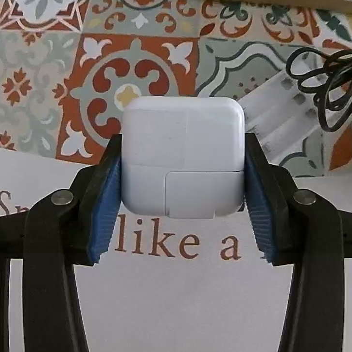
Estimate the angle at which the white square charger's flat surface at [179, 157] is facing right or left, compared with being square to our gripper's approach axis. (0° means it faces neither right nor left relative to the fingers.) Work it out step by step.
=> Normal (right, down, forward): (-0.04, 0.13, -0.99)
Fingers: (0.01, -0.59, 0.81)
Result: 2° left
